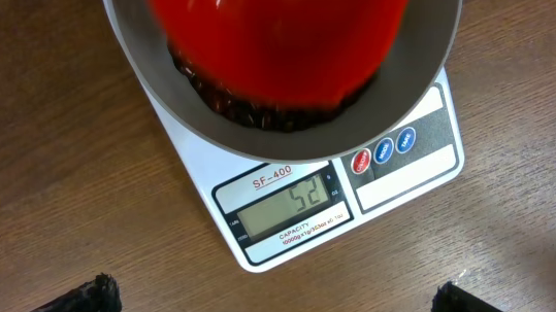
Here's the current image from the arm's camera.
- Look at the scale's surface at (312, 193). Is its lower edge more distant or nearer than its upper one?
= more distant
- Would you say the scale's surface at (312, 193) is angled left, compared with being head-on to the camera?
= no
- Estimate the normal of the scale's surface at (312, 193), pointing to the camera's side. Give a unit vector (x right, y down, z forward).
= [0.16, 0.21, -0.97]
